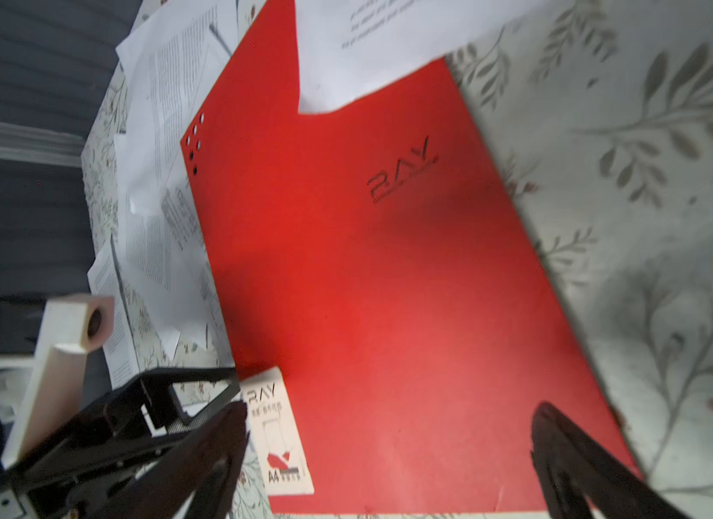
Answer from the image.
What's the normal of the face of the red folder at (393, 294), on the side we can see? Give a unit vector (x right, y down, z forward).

(-0.62, 0.07, -0.78)

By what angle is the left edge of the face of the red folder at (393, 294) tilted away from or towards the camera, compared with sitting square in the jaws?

Away from the camera by 33 degrees

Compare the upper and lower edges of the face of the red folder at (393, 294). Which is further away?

The lower edge

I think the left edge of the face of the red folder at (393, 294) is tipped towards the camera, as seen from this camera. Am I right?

Nope

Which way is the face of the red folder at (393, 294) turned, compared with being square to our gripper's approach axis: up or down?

Up

